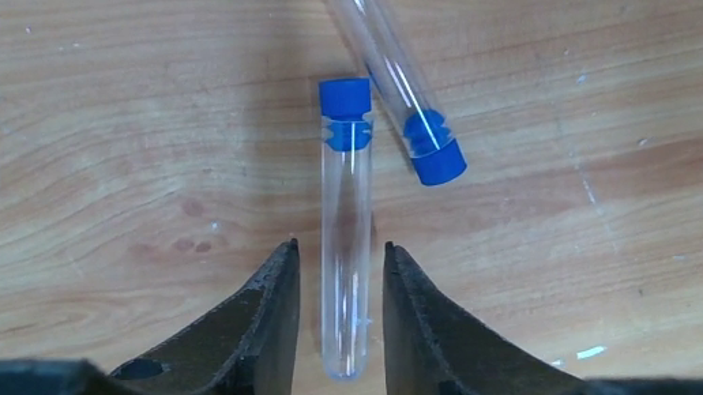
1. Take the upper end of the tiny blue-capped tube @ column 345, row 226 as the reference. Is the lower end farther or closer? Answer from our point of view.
Farther
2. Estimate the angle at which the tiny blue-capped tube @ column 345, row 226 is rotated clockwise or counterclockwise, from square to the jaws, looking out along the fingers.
0 degrees
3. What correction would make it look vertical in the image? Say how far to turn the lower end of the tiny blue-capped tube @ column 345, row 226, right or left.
Turn it right by 1 degree
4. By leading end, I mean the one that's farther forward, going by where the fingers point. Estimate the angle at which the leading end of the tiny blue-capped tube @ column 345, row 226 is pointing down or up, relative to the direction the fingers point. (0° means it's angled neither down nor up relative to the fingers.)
Up by 60 degrees
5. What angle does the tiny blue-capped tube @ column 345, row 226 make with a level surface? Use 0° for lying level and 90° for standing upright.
4 degrees
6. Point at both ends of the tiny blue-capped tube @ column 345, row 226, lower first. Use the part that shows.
column 343, row 379 and column 347, row 78
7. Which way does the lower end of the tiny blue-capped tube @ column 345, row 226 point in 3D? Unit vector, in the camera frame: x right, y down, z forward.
[-0.02, 0.93, 0.37]
